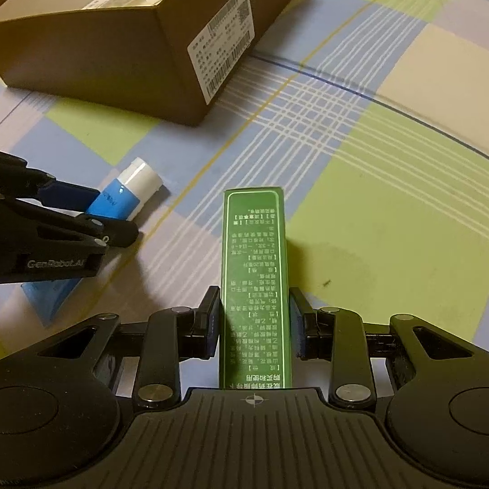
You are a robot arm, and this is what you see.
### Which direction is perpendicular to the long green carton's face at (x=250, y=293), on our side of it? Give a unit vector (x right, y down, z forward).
[-0.09, -0.40, -0.91]

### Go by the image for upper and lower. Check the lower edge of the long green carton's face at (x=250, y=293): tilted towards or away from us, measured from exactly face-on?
towards

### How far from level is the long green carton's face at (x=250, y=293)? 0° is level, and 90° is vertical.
3 deg

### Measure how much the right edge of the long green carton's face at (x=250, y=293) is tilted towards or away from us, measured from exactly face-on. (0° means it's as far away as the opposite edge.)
towards by 4 deg

